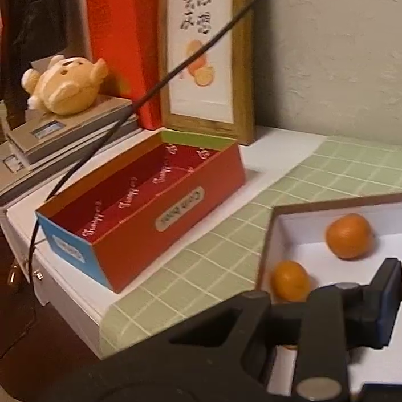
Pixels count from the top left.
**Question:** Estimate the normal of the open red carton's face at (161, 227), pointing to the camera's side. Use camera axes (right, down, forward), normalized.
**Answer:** x=0.68, y=0.17, z=-0.71

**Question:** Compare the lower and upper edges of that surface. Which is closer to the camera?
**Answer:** Upper.

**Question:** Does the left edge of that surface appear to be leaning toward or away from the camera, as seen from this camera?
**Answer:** Toward.

